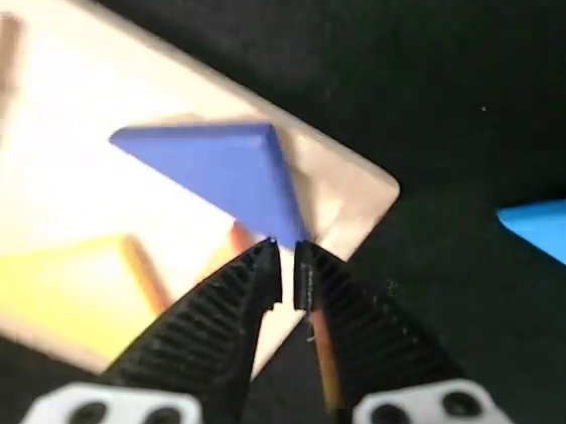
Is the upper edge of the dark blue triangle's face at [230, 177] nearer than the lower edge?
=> Yes.
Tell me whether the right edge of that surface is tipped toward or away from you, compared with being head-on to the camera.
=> Toward.
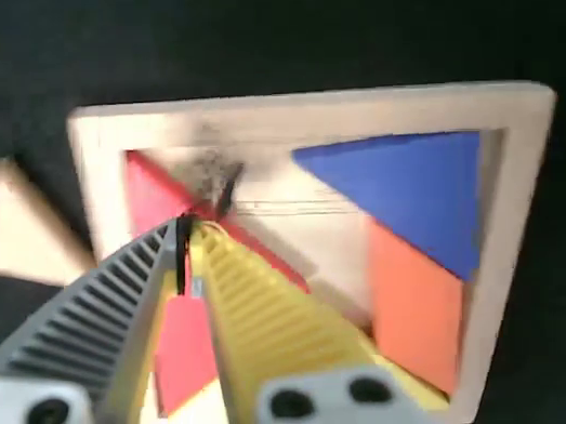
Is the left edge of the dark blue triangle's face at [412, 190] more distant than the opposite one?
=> No.
